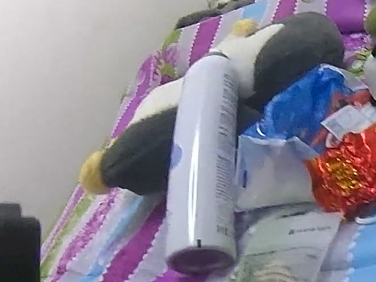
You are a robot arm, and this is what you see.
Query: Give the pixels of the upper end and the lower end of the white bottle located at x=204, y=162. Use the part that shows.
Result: x=220, y=51 and x=201, y=274
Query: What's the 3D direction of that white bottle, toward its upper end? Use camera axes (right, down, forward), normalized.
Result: x=0.06, y=-0.79, z=0.61
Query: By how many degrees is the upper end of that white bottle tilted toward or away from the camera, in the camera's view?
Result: 38 degrees away from the camera.
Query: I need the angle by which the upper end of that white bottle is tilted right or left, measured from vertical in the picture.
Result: 5 degrees right.
